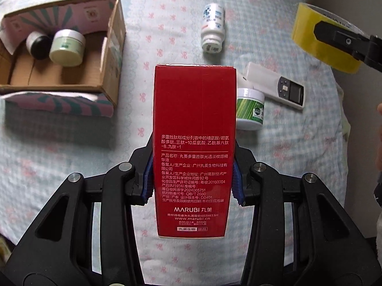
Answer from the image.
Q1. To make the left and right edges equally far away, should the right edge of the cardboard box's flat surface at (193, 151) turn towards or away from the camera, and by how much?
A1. Turn it towards the camera by 2°.

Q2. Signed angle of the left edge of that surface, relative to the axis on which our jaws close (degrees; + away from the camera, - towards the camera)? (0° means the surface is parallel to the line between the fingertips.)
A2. -1

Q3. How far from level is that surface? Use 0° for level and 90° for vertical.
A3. 14°.

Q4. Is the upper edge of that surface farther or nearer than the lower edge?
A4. Nearer.

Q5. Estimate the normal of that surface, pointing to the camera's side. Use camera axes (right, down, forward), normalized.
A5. [0.02, 0.17, -0.99]

